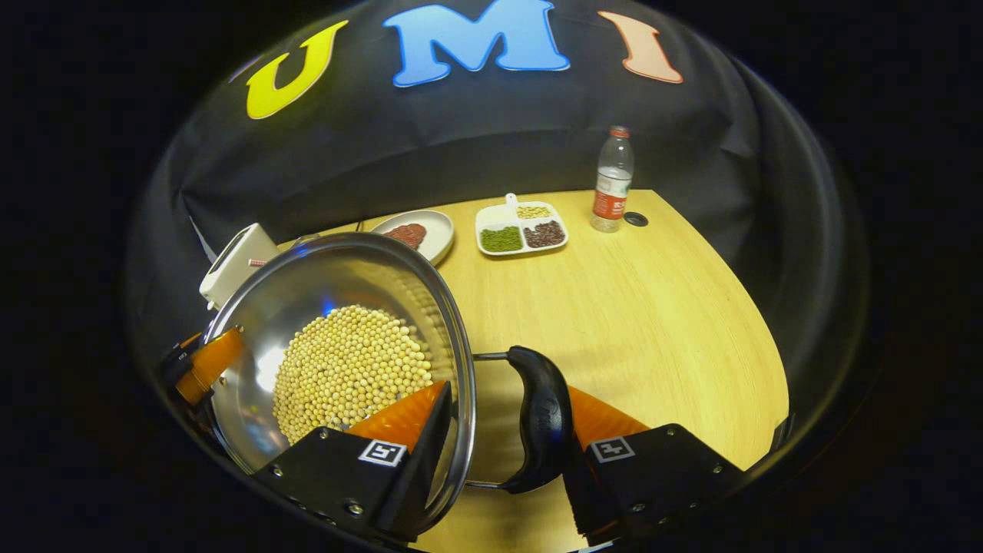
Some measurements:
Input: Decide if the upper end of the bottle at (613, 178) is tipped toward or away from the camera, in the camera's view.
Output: Toward.
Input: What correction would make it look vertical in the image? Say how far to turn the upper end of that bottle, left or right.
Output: Turn it left by 8°.
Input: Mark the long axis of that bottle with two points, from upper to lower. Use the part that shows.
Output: (619, 126) and (603, 232)
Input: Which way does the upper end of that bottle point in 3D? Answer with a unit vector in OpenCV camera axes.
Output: x=-0.04, y=-0.79, z=-0.61
